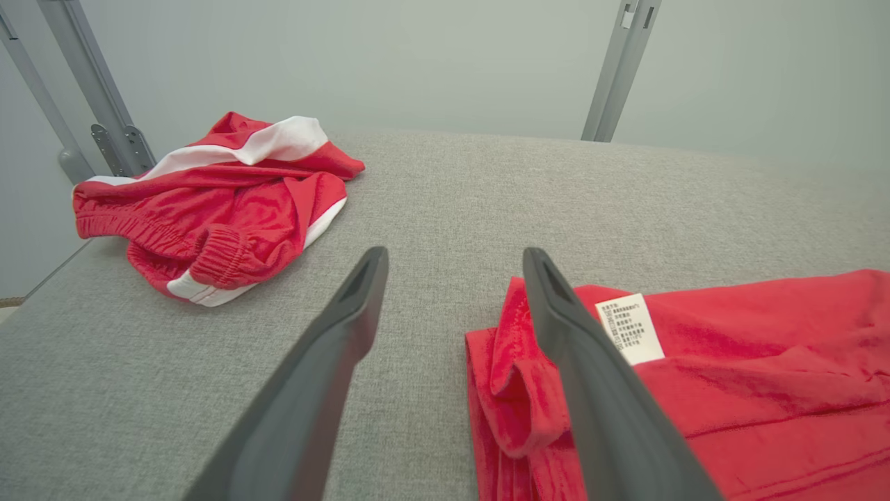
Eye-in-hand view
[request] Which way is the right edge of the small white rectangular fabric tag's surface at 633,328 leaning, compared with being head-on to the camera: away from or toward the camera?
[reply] Away
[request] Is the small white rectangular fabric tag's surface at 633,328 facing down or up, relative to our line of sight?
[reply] Up
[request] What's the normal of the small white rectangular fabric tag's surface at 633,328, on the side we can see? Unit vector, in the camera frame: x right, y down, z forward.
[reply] (0.09, -0.36, -0.93)
